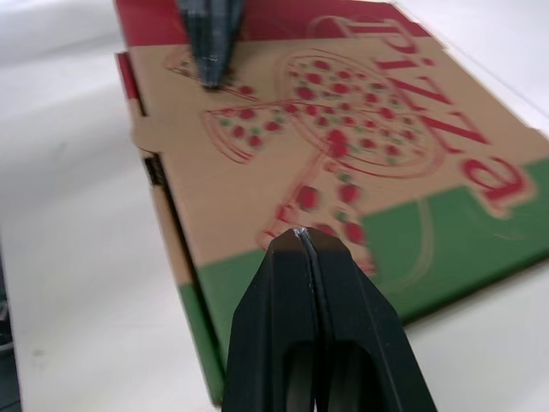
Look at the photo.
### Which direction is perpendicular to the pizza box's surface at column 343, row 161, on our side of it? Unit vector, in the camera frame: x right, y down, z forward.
[0.17, -0.54, -0.83]

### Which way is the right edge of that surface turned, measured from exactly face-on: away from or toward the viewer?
Away.

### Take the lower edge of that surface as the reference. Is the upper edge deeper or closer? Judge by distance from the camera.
Deeper.

